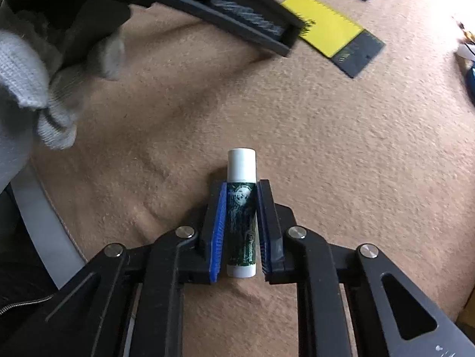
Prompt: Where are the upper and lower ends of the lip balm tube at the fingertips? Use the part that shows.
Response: 242,148 and 241,277

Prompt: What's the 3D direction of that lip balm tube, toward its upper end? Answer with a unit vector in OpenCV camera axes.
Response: [0.01, -0.99, 0.11]

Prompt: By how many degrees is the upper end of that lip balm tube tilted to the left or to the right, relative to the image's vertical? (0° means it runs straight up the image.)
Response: 0°

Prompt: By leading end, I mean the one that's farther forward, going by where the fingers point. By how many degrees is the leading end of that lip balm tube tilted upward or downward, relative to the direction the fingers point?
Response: 56° upward

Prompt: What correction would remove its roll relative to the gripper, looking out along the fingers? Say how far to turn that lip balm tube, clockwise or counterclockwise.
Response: 0°

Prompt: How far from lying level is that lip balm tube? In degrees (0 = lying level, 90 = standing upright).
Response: 3°

